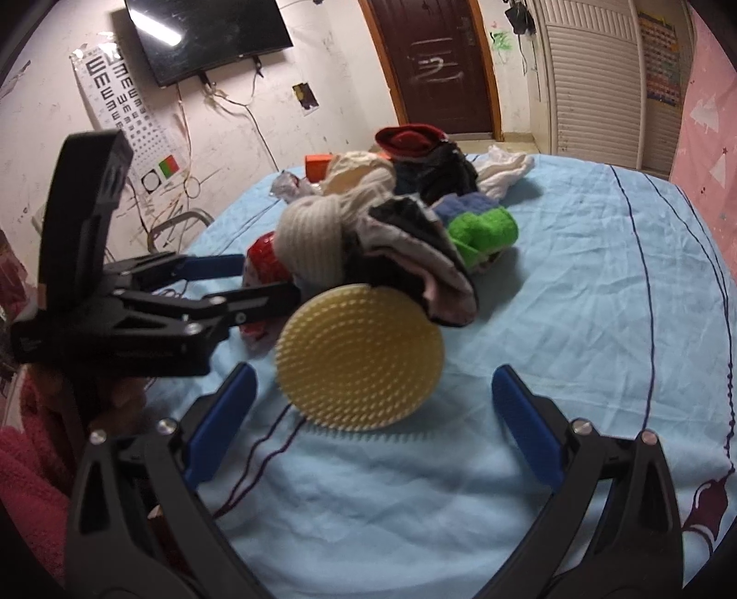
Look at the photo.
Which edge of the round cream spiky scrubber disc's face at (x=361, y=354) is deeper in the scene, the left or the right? left
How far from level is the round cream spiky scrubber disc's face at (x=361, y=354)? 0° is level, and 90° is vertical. 46 deg
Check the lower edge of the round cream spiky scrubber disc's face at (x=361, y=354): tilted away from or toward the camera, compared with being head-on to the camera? away
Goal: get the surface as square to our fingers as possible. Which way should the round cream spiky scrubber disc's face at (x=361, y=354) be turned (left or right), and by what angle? turn it right by 6 deg
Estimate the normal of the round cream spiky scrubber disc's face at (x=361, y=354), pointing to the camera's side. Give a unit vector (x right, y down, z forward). x=-0.12, y=0.07, z=-0.99
